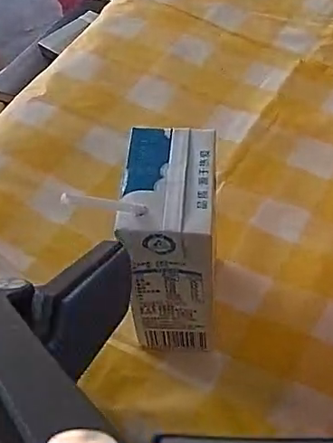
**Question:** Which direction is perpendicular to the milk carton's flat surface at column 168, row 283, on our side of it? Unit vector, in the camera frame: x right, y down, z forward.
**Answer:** [-0.09, 0.77, -0.63]

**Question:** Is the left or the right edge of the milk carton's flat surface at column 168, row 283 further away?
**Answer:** left

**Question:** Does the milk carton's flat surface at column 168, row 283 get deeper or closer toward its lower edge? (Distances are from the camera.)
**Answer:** deeper

